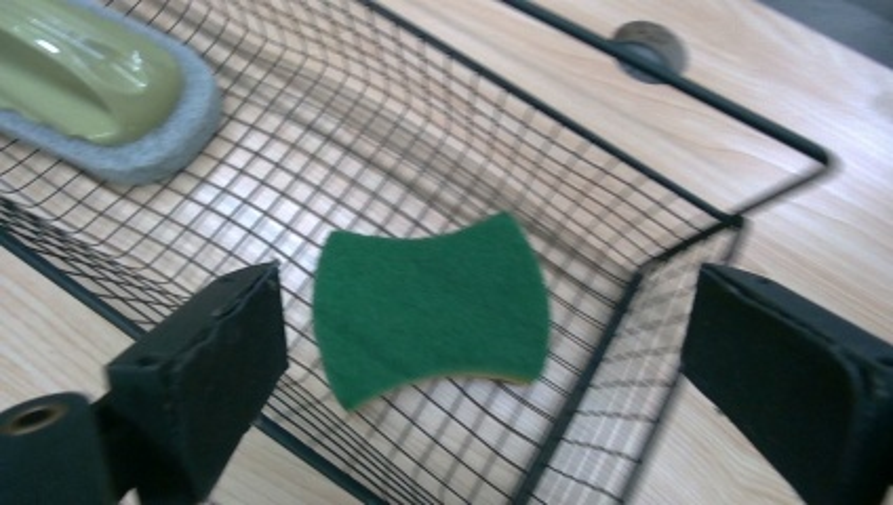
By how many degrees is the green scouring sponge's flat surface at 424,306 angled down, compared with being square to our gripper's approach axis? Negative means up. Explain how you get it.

Normal (right, down, forward): x=0.08, y=-0.24, z=-0.97
Fingers: x=-0.01, y=-0.31, z=0.95
Result: -32

